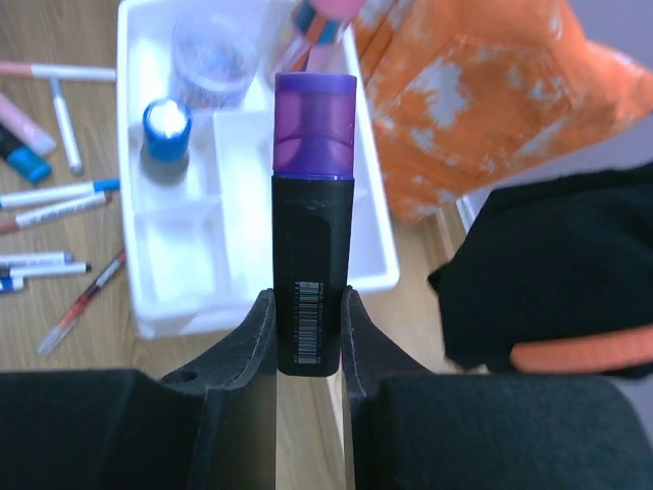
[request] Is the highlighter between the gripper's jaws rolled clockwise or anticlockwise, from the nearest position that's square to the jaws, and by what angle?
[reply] Clockwise by 4 deg.
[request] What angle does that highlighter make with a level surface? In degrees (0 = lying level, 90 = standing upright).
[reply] 27 deg.
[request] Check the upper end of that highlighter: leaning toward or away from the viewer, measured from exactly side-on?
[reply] Toward.
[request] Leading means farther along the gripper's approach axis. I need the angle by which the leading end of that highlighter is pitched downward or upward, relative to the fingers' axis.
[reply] Up by 52 deg.
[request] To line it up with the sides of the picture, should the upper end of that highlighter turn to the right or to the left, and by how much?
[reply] Turn it left by 2 deg.
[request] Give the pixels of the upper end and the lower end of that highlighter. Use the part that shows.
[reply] (316, 73) and (304, 375)
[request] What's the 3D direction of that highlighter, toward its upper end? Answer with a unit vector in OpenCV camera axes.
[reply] x=0.05, y=-0.98, z=-0.20
